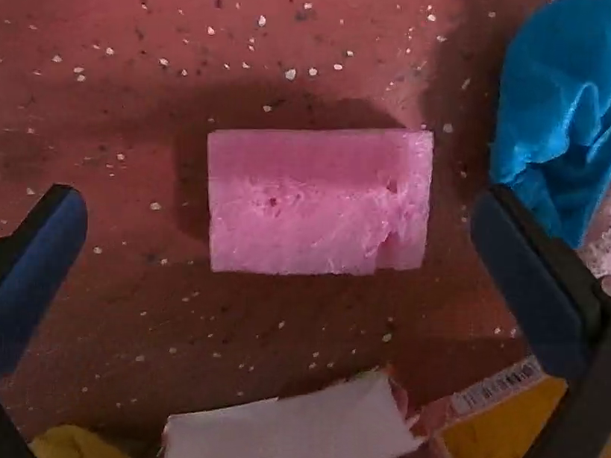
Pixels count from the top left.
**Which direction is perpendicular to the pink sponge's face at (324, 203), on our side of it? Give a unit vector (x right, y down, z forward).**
[0.01, 0.31, -0.95]

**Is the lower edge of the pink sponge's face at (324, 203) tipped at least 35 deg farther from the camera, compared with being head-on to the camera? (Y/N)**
N

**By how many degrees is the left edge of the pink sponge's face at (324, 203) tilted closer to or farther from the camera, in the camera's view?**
Closer by 3 deg

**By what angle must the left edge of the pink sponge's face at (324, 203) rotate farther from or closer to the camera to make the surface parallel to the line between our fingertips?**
Turn it closer to the camera by 4 deg

